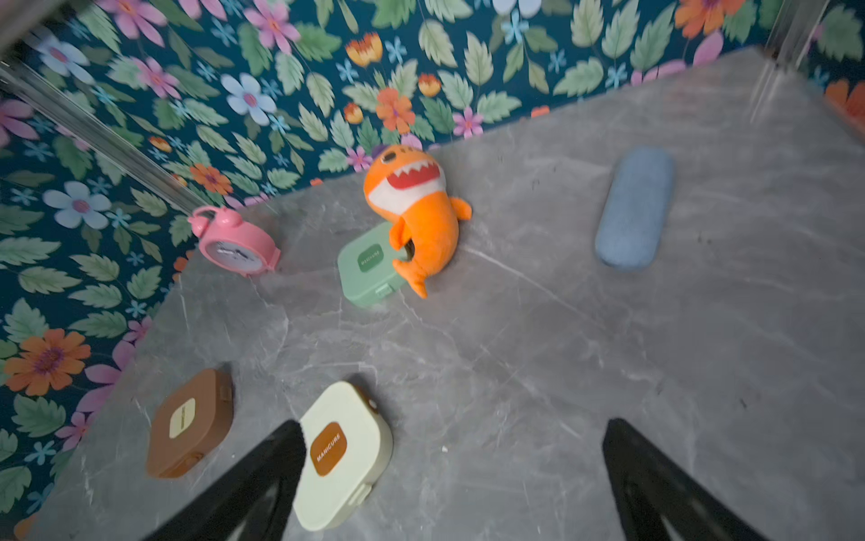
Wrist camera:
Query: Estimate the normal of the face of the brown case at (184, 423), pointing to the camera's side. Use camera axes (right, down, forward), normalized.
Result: [-0.39, -0.51, -0.77]
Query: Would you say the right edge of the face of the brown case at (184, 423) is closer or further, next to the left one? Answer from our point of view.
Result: Closer.
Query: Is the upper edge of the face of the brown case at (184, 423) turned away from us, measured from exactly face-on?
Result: Yep.
